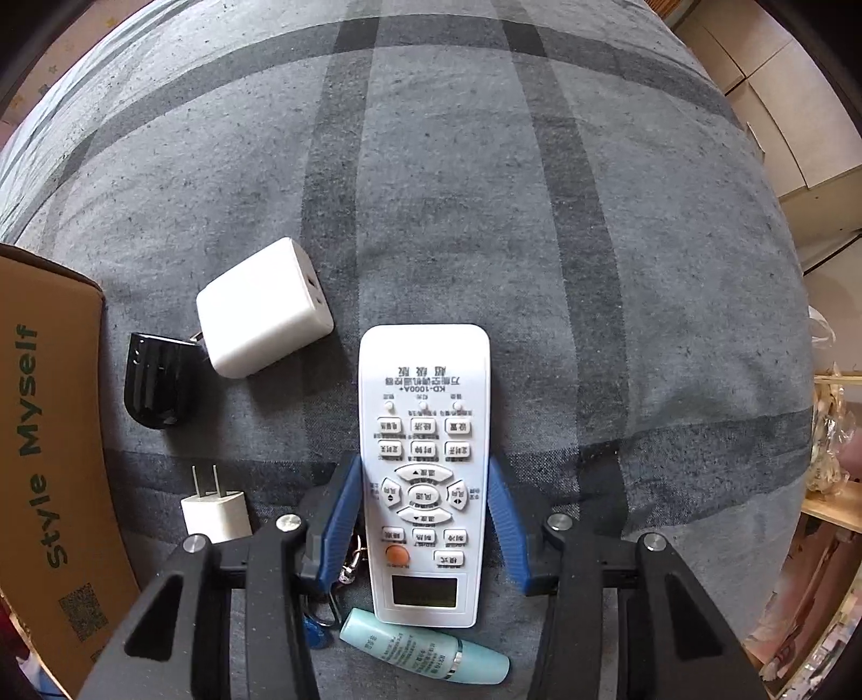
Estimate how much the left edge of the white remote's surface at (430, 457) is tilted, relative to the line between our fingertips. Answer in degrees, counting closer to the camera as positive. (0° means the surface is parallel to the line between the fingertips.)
-4
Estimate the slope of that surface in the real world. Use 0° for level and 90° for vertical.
4°
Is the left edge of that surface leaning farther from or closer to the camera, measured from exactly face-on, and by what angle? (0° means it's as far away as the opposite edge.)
Farther from the camera by 3°
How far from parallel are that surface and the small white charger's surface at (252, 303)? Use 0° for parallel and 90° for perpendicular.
4°
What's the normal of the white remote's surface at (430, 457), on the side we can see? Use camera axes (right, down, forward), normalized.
(-0.06, -0.06, -1.00)
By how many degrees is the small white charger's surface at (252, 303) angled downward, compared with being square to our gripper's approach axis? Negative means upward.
-17
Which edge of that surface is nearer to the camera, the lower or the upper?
The lower edge
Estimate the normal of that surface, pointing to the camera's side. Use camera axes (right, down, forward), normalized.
(-0.01, -0.11, -0.99)
